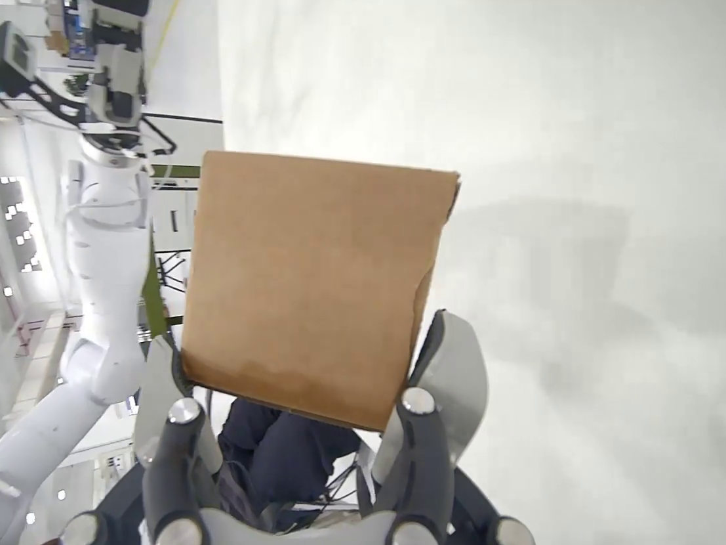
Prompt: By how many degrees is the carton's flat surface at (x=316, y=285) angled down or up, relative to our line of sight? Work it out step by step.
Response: Normal (right, down, forward): [-0.04, -0.09, -1.00]
Result: 3 degrees up

